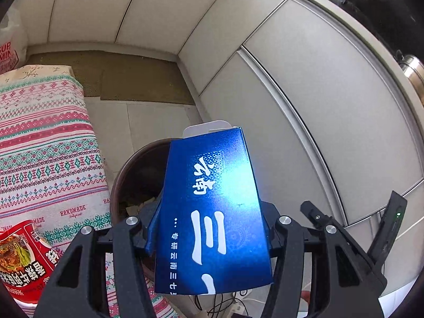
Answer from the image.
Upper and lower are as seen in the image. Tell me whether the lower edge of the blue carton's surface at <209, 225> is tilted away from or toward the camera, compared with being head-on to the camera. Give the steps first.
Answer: Normal (right, down, forward): x=-0.15, y=-0.65, z=-0.74
Result: Toward
